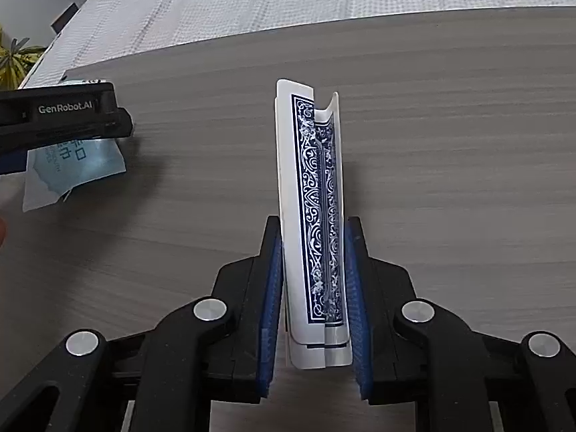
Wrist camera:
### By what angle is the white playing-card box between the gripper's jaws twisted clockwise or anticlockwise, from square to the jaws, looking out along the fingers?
3 degrees anticlockwise

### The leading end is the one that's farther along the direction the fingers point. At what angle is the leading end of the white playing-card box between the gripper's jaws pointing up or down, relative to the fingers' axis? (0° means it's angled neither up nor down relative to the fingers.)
54 degrees up

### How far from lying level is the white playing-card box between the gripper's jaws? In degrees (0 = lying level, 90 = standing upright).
18 degrees

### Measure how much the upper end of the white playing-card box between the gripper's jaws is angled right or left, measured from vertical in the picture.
3 degrees left

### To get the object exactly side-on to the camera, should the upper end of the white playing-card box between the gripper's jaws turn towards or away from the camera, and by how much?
turn it 10 degrees towards the camera

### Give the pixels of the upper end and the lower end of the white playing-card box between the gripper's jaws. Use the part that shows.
column 304, row 77 and column 318, row 369

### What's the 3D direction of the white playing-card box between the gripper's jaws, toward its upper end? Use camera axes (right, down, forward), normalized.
(-0.03, -0.98, 0.18)

